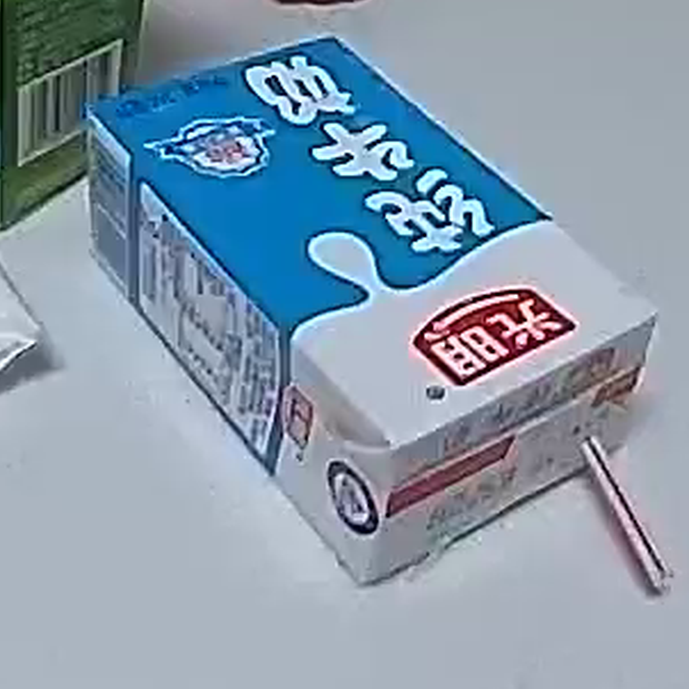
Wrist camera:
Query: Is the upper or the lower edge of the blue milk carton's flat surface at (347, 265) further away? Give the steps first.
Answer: Normal (right, down, forward): x=0.12, y=-0.70, z=-0.70
Result: The upper edge
